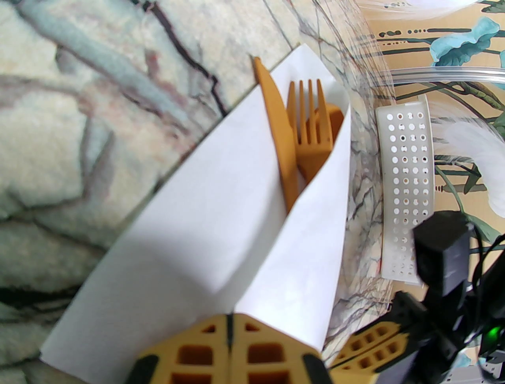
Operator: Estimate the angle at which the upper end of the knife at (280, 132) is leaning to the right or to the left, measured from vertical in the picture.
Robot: 13° to the left
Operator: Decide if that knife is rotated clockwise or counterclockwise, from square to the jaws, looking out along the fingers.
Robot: Counterclockwise
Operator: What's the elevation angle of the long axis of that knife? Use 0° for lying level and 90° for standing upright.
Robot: 1°
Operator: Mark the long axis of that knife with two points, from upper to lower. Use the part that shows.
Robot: (261, 55) and (296, 211)
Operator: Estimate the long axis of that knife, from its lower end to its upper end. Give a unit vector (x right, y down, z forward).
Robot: x=-0.21, y=-0.95, z=-0.24
